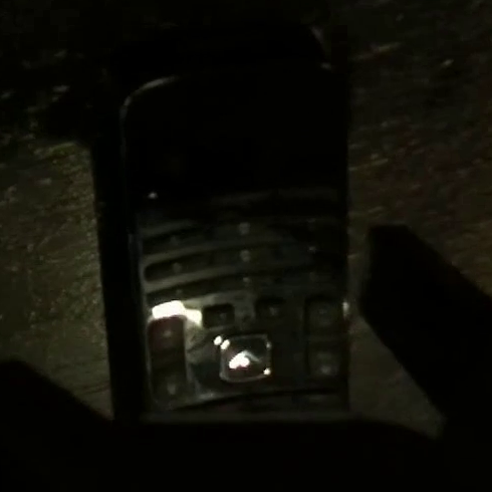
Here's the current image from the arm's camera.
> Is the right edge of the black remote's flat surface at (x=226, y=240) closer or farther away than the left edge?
farther away
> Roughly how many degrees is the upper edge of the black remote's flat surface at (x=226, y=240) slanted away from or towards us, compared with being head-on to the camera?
19° towards us
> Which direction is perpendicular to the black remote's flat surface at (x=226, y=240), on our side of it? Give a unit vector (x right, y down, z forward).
(0.24, 0.32, -0.91)
